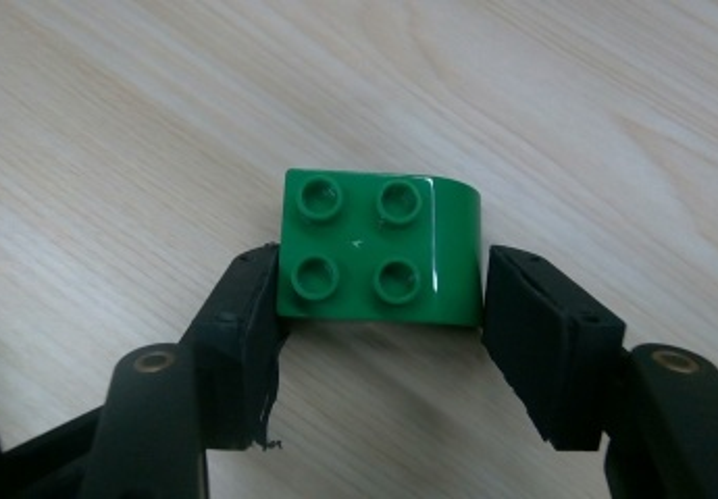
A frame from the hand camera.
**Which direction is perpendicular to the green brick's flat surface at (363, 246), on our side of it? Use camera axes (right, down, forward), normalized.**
x=0.00, y=-0.11, z=-0.99

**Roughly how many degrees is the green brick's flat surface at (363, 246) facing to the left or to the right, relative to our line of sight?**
1 degree to the right

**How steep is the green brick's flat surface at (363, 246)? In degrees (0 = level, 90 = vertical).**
6 degrees

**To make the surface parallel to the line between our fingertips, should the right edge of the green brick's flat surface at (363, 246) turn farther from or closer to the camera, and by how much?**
turn it 2 degrees farther from the camera

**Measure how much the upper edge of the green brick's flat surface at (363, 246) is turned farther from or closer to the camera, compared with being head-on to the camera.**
7 degrees farther from the camera

